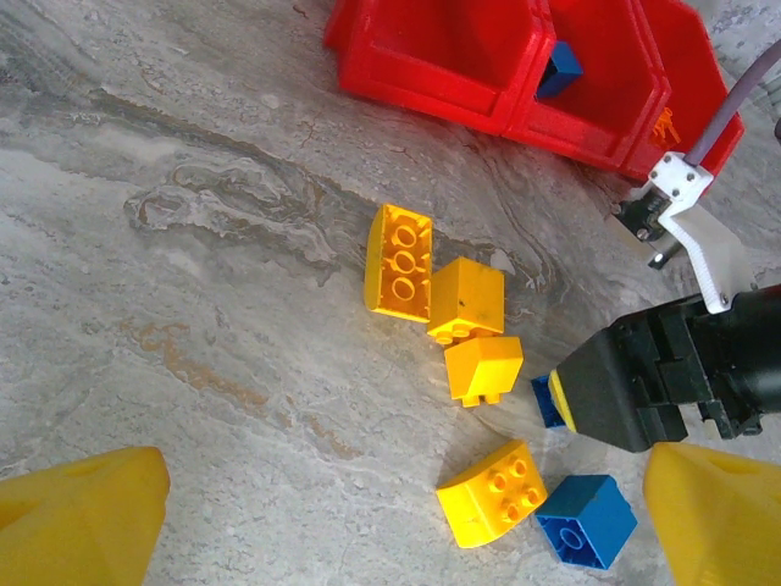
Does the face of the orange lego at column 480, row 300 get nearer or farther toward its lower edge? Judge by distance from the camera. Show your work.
Normal (right, down, forward): x=0.45, y=-0.32, z=-0.83
Result: Nearer.
